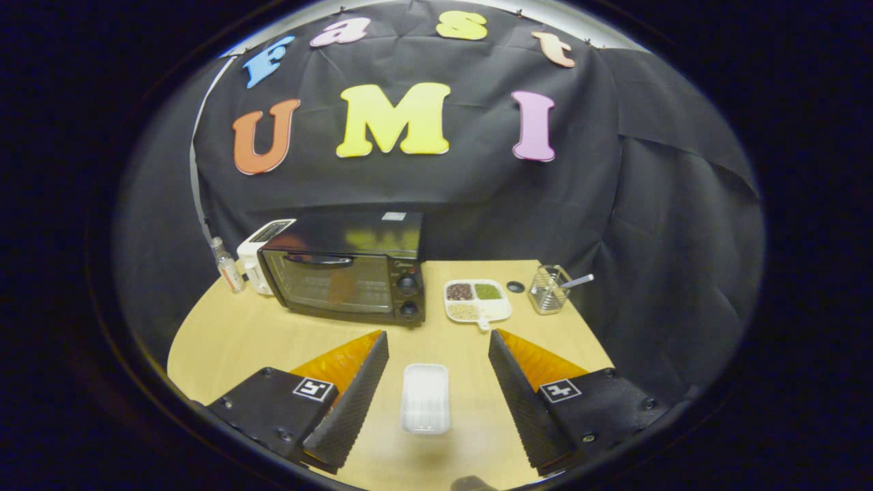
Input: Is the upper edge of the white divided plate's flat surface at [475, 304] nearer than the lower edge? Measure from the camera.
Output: no
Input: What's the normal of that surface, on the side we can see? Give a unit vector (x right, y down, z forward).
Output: (0.04, -0.85, -0.52)
